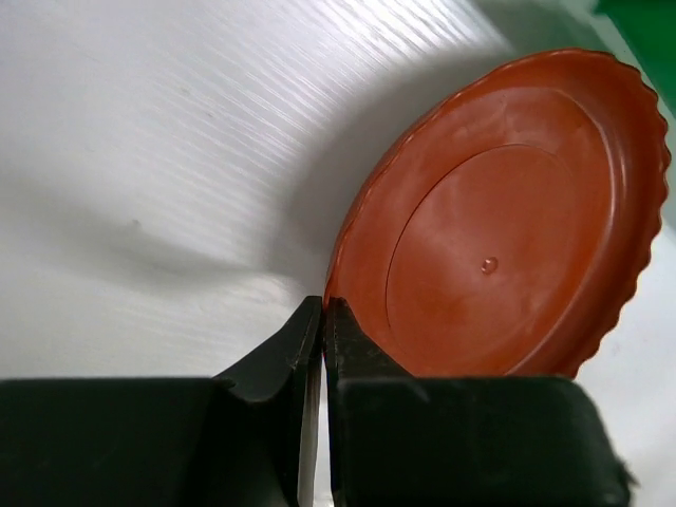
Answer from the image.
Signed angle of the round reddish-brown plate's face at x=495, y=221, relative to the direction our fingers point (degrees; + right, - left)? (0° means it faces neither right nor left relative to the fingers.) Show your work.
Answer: Normal (right, down, forward): x=0.38, y=0.38, z=-0.84
Fingers: x=0.00, y=-0.77, z=0.64
Result: 25
